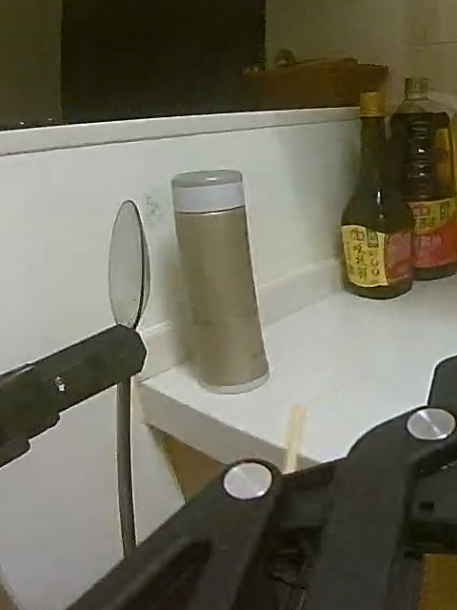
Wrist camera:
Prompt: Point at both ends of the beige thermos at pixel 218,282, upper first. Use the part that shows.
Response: 209,170 and 235,393

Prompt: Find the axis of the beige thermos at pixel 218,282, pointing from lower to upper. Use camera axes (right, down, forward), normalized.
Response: [-0.10, -0.95, -0.30]

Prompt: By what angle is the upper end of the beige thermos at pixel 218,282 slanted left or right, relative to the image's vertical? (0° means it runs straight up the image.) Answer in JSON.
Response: {"direction": "left", "degrees": 7}

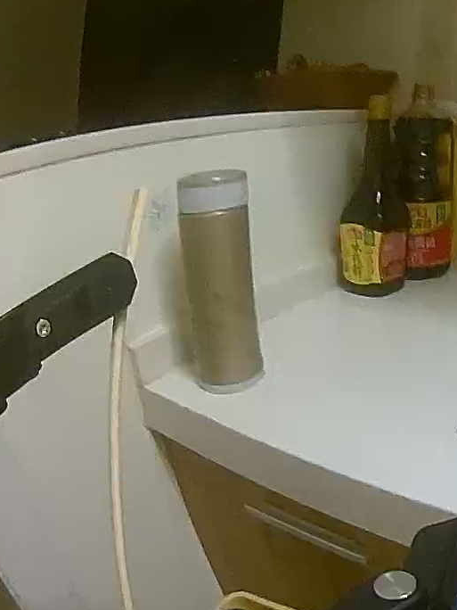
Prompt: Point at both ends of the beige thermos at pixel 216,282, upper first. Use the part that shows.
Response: 211,171 and 231,392

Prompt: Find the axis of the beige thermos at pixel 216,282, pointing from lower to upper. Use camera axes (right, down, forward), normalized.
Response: [-0.12, -0.94, -0.33]

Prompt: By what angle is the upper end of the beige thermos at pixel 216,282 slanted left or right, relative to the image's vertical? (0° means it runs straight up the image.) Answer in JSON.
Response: {"direction": "left", "degrees": 5}

